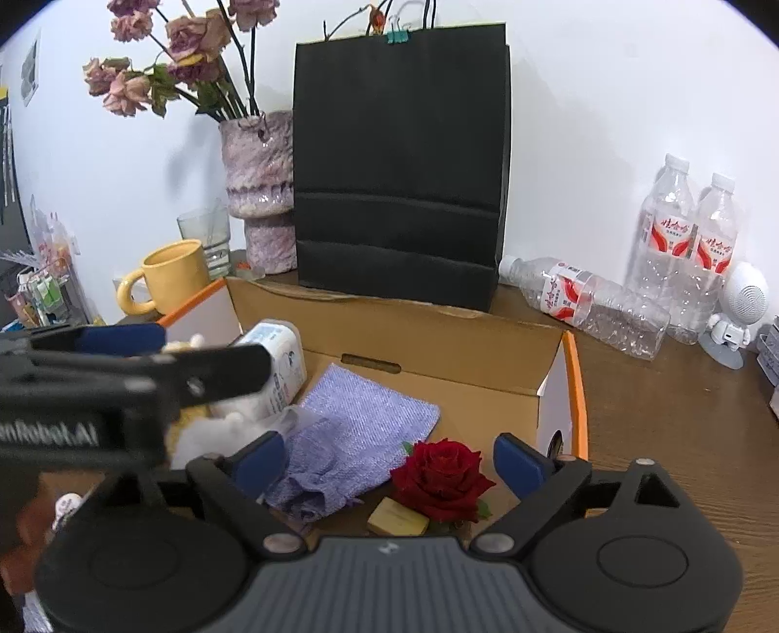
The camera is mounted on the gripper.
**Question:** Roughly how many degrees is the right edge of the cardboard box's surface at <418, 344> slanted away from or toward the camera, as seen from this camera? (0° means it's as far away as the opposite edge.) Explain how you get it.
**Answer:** Normal (right, down, forward): x=-0.34, y=0.47, z=-0.82
Result: 19° toward.

